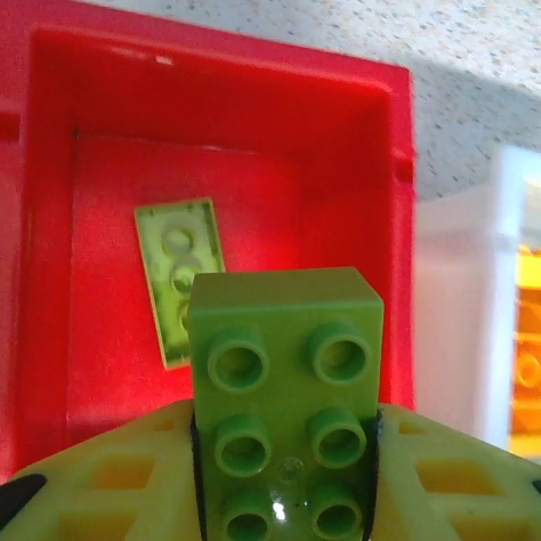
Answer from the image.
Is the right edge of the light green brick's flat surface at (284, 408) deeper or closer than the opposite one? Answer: deeper
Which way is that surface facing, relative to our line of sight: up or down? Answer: down
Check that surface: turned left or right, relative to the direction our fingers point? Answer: right
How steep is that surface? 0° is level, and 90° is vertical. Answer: 21°
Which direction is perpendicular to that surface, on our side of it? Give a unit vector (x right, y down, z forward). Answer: (0.13, 0.26, -0.96)
